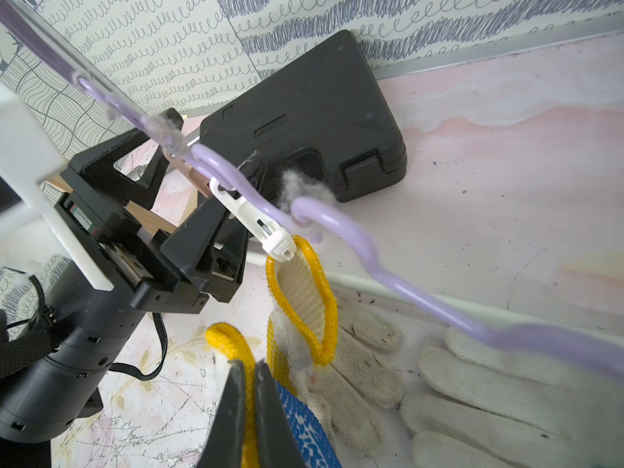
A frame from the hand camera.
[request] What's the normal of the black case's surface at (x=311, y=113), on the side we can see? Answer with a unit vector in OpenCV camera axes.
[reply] (-0.31, -0.39, -0.87)
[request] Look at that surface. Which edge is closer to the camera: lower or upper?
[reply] the lower edge
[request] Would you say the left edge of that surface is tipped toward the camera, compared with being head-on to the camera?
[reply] no
